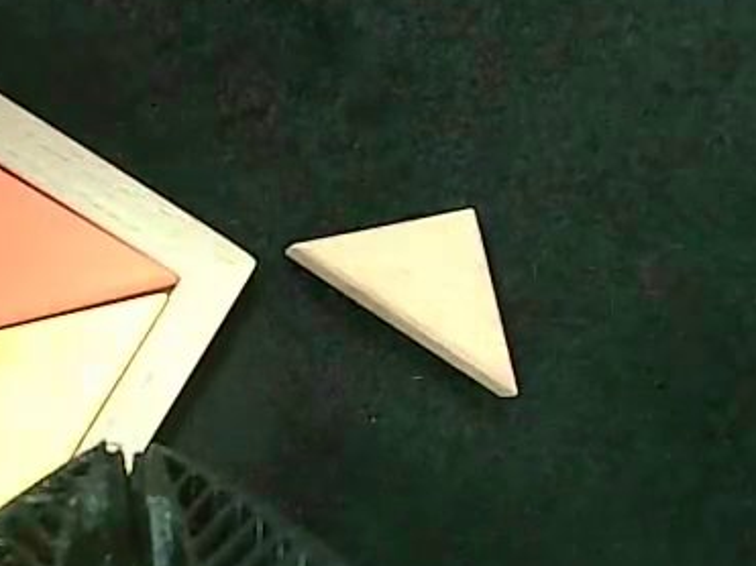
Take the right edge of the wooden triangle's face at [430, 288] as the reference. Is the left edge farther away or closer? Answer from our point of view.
Closer

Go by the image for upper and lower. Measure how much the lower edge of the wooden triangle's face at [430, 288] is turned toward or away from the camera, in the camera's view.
Toward the camera by 4°

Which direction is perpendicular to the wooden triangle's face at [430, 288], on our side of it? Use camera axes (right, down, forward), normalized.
[0.26, -0.08, -0.96]

